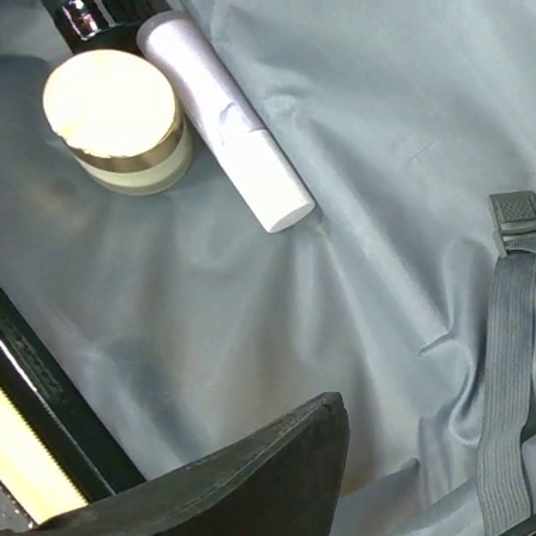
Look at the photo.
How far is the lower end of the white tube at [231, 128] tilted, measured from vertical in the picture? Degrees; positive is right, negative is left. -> 33
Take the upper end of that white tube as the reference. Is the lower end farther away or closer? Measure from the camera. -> Closer.
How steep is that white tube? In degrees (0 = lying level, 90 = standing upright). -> 0°.
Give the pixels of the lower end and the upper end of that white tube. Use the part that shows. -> [294, 224] and [158, 14]
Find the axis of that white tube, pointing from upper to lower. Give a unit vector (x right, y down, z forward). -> x=0.52, y=0.84, z=-0.12
